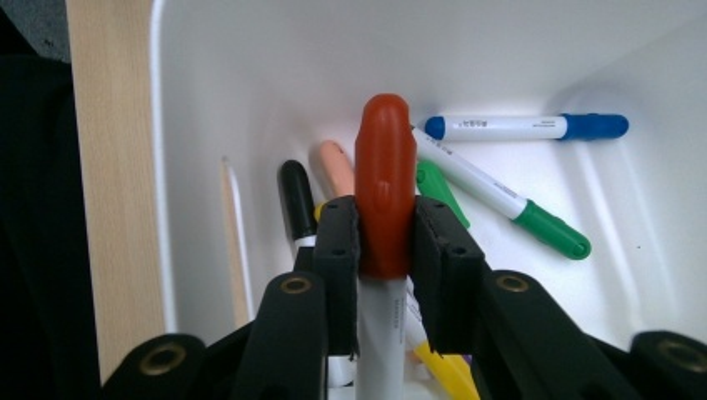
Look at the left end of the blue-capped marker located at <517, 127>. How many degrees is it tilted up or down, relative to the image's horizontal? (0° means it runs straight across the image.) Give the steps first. Ends: left <426, 128>; right <628, 126>
Result: 1° down
